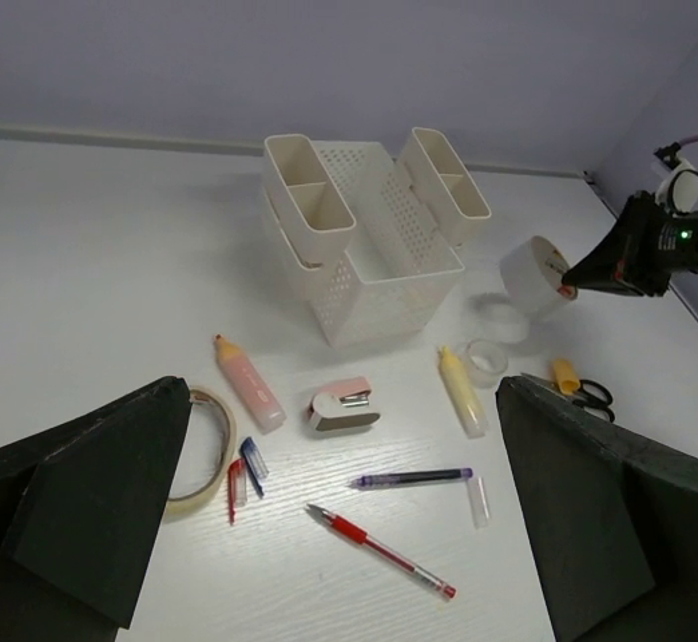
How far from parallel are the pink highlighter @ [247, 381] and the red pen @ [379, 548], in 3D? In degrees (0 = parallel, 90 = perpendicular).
27 degrees

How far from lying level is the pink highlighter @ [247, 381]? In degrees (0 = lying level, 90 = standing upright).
0 degrees

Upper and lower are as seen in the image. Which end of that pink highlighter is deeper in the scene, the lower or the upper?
Upper

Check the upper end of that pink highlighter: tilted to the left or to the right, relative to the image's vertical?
Left

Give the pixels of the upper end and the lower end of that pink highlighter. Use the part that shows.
[216, 335] and [278, 427]

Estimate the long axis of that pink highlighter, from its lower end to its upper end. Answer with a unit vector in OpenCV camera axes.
x=-0.58, y=-0.73, z=0.36

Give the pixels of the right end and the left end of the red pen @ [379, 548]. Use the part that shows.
[454, 595] and [308, 505]

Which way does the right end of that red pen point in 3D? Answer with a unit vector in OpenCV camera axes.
x=0.85, y=0.53, z=-0.03

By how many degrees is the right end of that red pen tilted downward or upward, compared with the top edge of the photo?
32 degrees down

